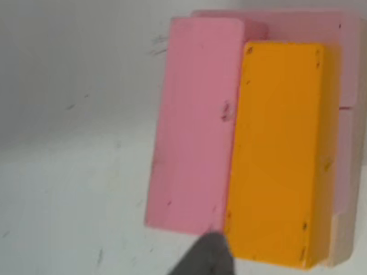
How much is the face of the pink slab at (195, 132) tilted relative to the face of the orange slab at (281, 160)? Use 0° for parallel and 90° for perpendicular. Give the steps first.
Normal (right, down, forward): [-0.60, 0.02, -0.80]
Other normal: [-0.55, 0.04, -0.84]
Result: 4°
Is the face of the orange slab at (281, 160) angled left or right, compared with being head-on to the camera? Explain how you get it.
Normal (right, down, forward): [-0.55, 0.04, -0.84]
Result: left
